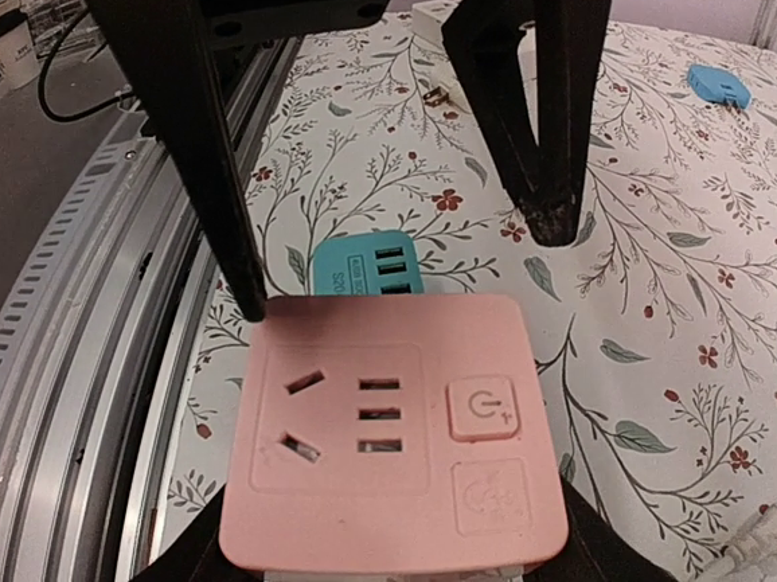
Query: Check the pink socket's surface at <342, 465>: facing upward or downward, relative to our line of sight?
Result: up
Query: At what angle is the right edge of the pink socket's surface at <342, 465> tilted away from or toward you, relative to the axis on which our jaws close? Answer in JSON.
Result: {"direction": "none", "degrees": 0}
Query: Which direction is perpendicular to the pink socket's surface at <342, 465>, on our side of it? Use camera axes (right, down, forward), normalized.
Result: [-0.01, -0.65, -0.76]
